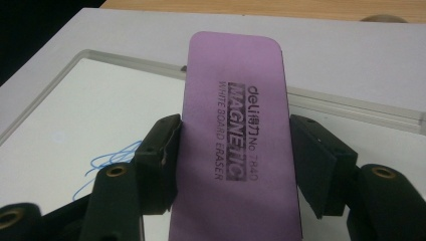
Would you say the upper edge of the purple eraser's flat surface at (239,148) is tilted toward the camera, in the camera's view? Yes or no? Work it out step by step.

Normal (right, down, forward): [0.02, -0.39, -0.92]
Result: no

